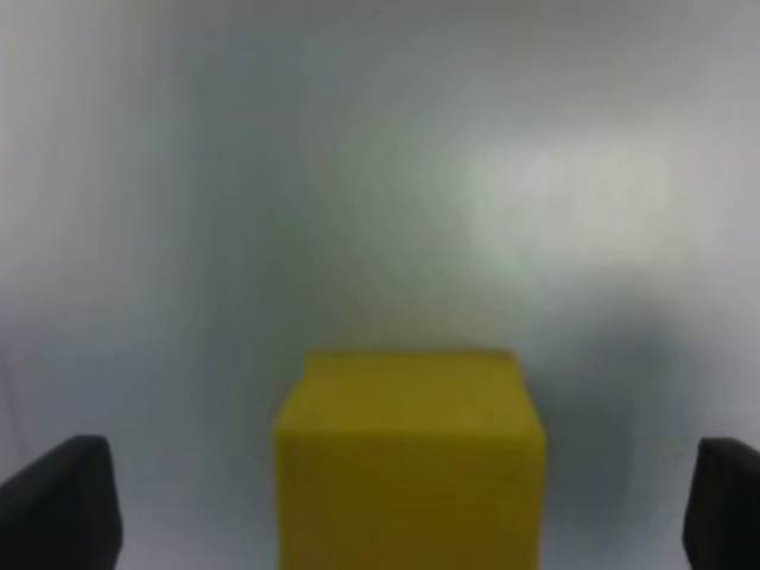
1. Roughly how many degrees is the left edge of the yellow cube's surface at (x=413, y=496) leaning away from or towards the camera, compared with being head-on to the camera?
5 deg away from the camera
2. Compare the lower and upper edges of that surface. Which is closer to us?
the upper edge
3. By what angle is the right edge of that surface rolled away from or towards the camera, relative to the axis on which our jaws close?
6 deg towards the camera
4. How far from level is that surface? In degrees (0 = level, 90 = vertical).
3 deg
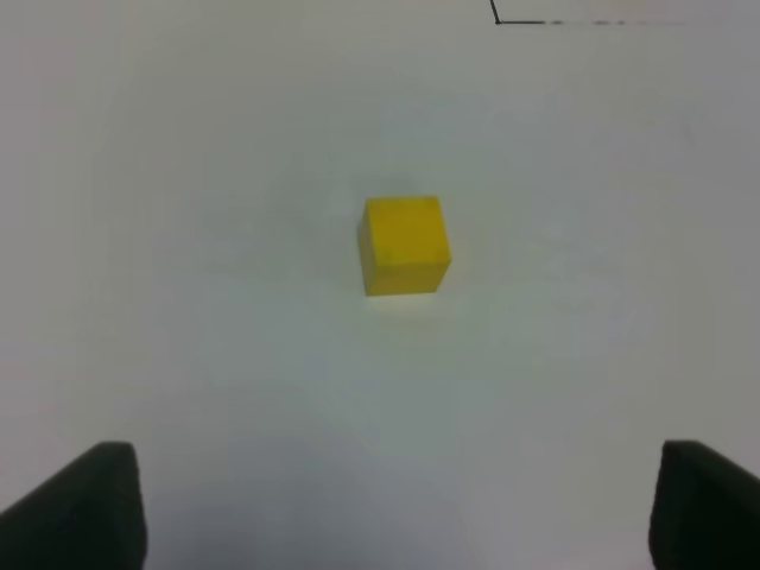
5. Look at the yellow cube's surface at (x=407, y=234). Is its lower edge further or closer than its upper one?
closer
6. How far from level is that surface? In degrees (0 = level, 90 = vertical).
3 deg
